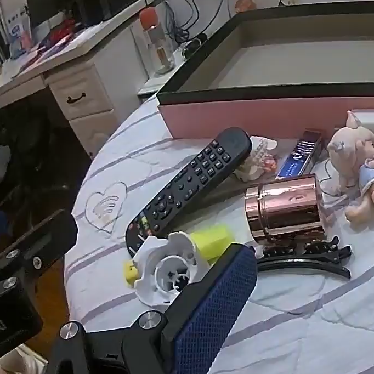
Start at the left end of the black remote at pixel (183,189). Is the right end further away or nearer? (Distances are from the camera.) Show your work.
Ends: right (247,134); left (124,247)
Axis, left to right (right, down, forward): [0.75, -0.63, -0.18]
Result: nearer
